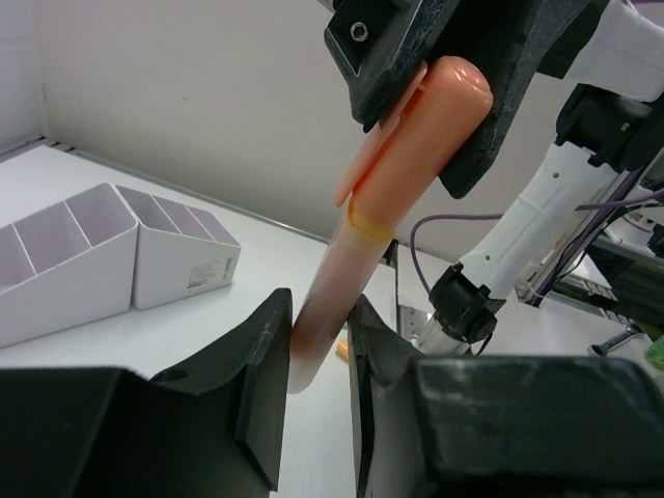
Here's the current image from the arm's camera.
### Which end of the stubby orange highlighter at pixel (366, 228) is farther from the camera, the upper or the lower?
the lower end

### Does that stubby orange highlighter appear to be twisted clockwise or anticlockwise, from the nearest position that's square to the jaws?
clockwise

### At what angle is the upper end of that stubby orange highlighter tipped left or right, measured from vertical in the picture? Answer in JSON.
{"direction": "right", "degrees": 27}

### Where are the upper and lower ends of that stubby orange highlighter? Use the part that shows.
(455, 55) and (284, 388)

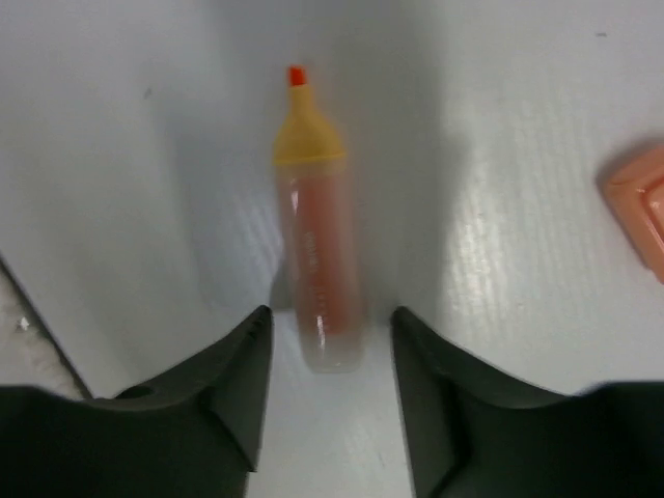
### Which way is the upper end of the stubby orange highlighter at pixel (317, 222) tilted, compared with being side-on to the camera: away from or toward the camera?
toward

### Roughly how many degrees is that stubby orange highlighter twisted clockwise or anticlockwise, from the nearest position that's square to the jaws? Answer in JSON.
{"direction": "anticlockwise", "degrees": 6}

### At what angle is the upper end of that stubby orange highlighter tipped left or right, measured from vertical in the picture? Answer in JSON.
{"direction": "left", "degrees": 7}

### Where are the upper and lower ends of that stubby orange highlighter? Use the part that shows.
(297, 66) and (336, 370)

